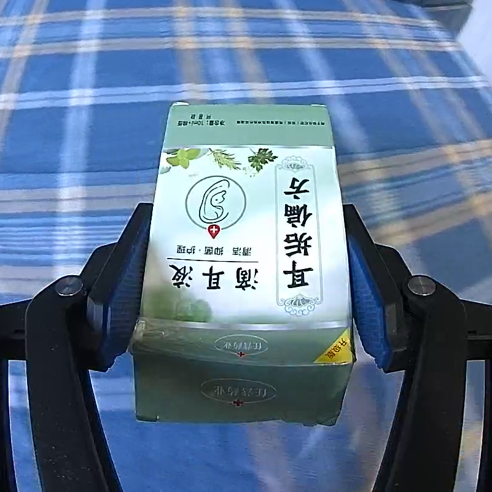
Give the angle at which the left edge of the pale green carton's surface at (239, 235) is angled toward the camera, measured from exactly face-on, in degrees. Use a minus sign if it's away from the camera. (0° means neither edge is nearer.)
-2
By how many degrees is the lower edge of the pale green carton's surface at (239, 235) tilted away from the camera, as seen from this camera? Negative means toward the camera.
-23
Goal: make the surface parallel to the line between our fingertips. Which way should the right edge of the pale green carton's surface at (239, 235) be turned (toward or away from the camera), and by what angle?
turn it away from the camera by 2 deg
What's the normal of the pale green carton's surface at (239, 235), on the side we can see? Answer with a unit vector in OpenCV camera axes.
(-0.02, -0.36, -0.93)
